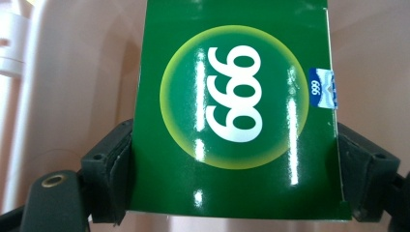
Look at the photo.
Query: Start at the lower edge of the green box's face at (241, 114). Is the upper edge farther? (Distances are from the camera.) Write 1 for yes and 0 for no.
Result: 1
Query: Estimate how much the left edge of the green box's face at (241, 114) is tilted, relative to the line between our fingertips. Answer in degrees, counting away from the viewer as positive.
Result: 1
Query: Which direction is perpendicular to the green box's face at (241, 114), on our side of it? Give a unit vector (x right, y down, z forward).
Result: x=-0.02, y=-0.16, z=-0.99
